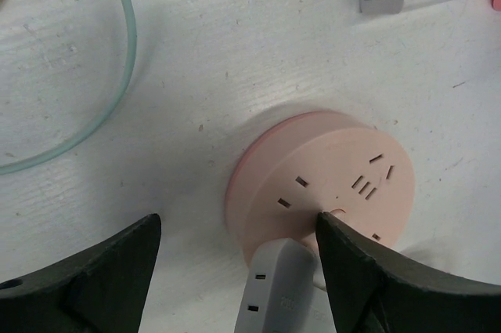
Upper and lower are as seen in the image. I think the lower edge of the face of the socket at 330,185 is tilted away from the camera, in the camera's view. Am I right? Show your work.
Normal (right, down, forward): (0.30, 0.41, -0.86)
Result: yes
